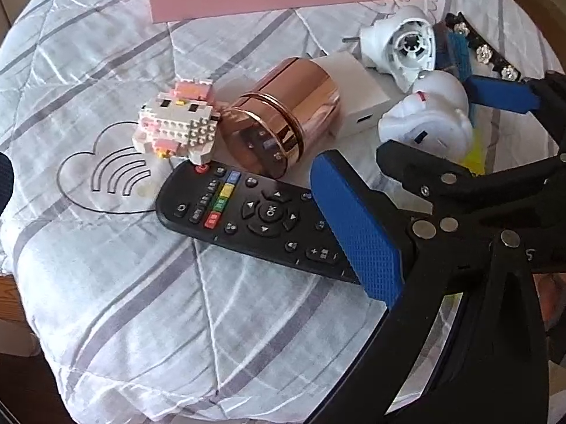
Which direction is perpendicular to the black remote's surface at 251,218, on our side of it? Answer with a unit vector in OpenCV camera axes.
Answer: (0.16, -0.51, -0.85)
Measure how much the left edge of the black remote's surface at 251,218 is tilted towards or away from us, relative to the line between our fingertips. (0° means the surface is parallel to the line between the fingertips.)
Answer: 6 degrees away from us
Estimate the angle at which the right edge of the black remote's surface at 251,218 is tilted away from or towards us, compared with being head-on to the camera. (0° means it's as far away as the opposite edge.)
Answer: 6 degrees away from us
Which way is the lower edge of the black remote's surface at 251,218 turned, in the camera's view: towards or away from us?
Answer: Towards us
